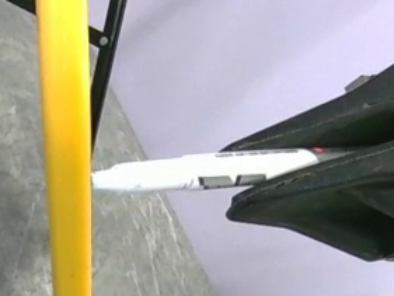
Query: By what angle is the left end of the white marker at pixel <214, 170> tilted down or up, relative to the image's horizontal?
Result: 7 deg down.
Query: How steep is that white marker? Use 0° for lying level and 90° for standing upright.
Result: 39 deg.
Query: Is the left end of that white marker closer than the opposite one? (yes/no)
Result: Yes.
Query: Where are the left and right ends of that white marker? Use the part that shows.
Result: <92, 184> and <348, 155>
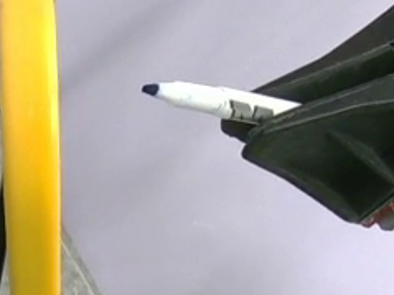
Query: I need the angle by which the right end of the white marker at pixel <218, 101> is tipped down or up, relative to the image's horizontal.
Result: 10 deg down.
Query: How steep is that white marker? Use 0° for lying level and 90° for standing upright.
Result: 32 deg.
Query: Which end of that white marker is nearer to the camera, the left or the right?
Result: Left.
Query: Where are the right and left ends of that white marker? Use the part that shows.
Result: <295, 114> and <142, 88>
